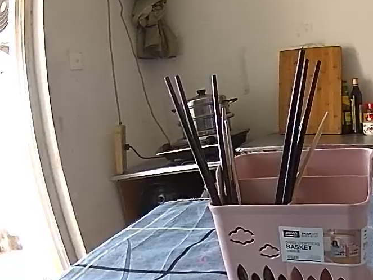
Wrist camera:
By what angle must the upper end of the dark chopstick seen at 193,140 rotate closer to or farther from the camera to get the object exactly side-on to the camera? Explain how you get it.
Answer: Ends: upper 170,75; lower 217,205
Axis, lower to upper (right, down, forward): x=-0.36, y=-0.93, z=0.04
Result: Turn it closer to the camera by 2°.
